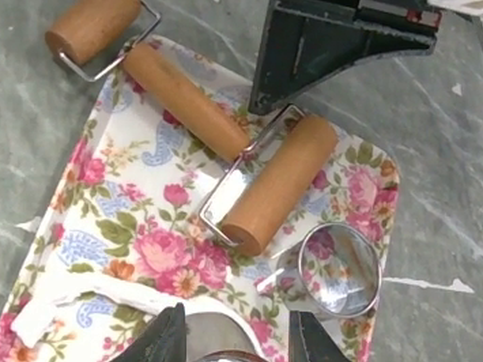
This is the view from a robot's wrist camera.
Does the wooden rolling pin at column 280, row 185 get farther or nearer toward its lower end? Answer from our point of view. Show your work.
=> Ends: lower column 236, row 249; upper column 325, row 120
Axis, upper to lower (right, down, forward): x=-0.51, y=0.68, z=-0.53
Result: nearer
